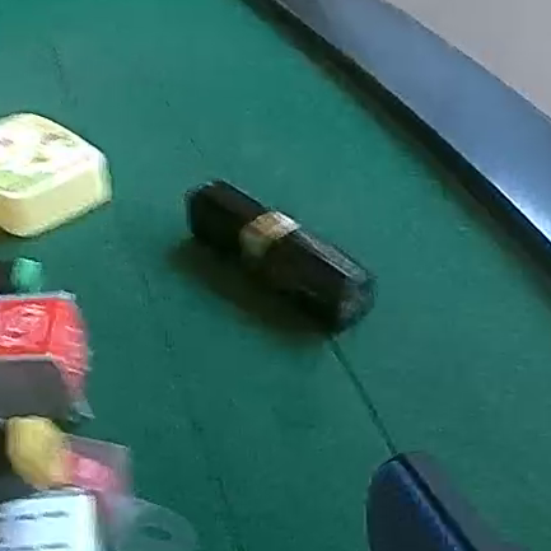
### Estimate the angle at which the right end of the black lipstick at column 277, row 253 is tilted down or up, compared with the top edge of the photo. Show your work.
Ends: right column 365, row 316; left column 188, row 192
Result: down by 35°

